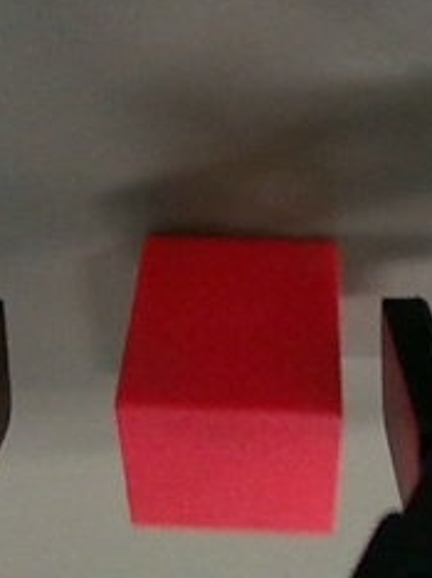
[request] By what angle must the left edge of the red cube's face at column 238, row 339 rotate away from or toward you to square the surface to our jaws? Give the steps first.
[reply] Normal (right, down, forward): x=-0.03, y=-0.59, z=-0.81
Line between the fingertips: x=1.00, y=-0.01, z=-0.04
Result: 0 degrees
